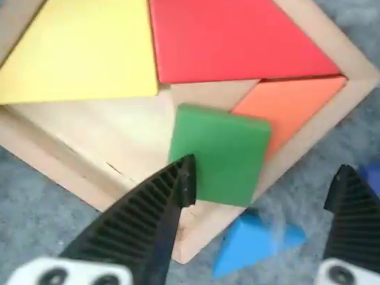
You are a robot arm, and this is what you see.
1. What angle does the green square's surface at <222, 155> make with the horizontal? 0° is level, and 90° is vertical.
3°
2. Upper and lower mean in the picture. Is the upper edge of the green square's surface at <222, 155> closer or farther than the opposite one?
closer
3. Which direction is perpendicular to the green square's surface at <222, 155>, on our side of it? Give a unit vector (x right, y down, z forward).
[-0.09, 0.41, -0.91]
